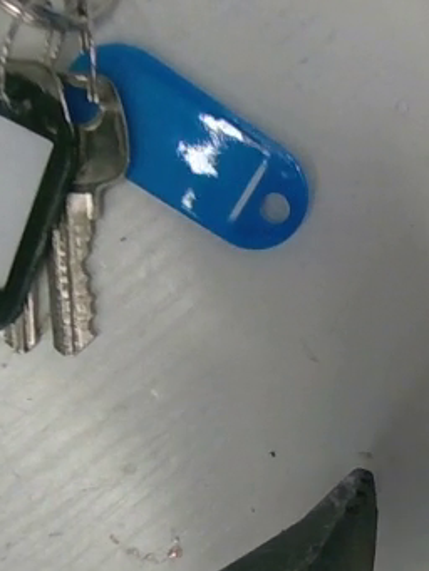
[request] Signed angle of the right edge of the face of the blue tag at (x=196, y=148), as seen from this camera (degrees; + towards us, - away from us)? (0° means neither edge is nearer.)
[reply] 6
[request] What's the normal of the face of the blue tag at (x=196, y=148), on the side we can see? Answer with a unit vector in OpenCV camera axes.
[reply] (-0.09, 0.05, -0.99)
